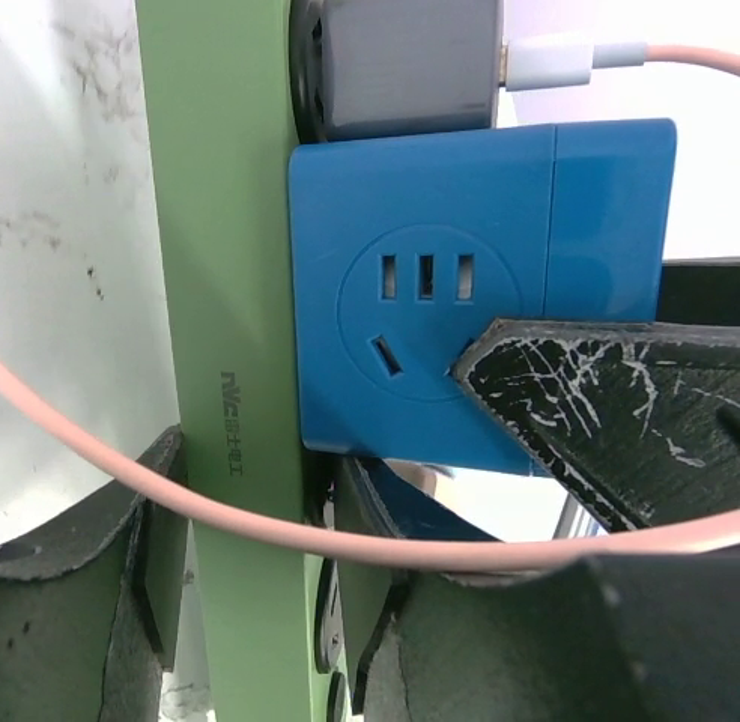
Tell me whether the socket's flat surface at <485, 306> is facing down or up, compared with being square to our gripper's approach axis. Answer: up
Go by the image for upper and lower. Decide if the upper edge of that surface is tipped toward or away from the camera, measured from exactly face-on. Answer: toward the camera
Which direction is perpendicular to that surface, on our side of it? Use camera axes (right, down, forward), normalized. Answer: (-0.27, 0.28, -0.92)
